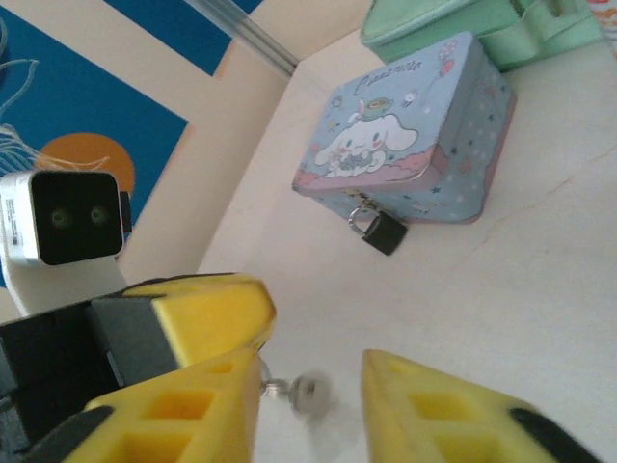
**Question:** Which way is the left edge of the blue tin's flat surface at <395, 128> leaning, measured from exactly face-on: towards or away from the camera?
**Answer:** away

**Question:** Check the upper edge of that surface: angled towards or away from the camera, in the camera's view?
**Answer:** away

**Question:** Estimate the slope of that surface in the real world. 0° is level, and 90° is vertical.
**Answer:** 1°

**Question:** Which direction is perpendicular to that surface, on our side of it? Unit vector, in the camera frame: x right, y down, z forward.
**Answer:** [-0.75, -0.41, -0.52]

